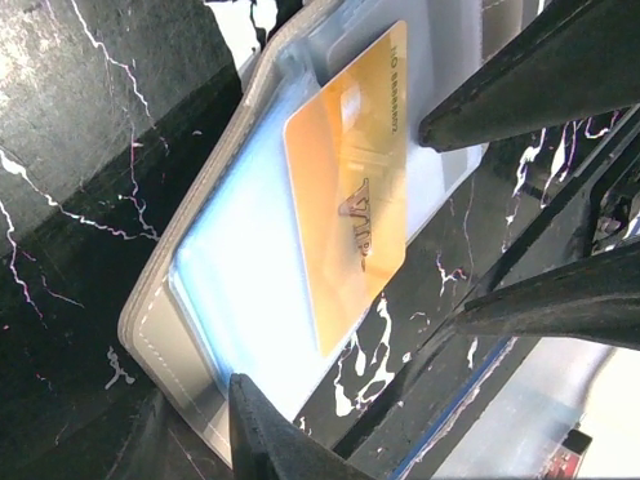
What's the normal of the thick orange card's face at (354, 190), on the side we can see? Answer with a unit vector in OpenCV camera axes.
x=0.80, y=0.32, z=-0.51
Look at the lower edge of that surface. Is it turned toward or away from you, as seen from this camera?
Away from me.
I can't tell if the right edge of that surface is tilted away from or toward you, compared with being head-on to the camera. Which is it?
Away from me.
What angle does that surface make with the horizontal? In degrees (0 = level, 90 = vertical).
4 degrees.
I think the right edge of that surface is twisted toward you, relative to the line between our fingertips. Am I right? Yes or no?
No.
